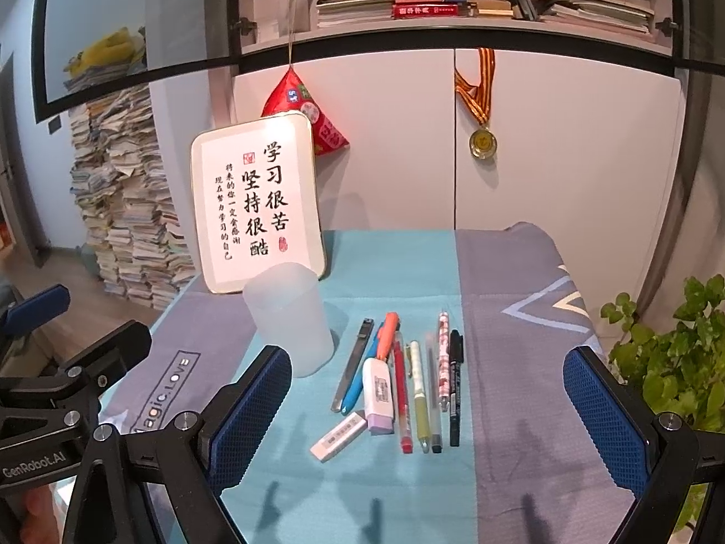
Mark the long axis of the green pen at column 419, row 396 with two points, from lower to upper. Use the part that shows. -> column 426, row 452 and column 413, row 340
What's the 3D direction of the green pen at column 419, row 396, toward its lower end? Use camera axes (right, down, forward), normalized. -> [-0.05, 0.57, -0.82]
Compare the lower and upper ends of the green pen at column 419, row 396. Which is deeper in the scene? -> upper
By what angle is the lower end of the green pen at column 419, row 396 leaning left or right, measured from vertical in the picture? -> right by 7°
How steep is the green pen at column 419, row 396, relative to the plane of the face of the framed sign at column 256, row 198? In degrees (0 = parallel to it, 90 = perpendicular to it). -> 63°
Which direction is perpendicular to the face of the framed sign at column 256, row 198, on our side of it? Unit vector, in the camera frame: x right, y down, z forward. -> [0.01, 0.15, -0.99]
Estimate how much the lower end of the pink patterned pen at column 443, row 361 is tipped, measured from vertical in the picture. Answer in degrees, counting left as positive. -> 0
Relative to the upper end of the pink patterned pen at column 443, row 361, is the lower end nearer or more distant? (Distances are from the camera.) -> nearer
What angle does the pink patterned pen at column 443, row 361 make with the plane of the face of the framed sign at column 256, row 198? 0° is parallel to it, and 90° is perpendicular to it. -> 60°
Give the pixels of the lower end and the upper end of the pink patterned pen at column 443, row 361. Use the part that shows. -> column 443, row 411 and column 443, row 310
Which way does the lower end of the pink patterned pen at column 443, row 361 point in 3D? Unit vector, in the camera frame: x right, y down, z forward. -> [-0.19, 0.58, -0.80]
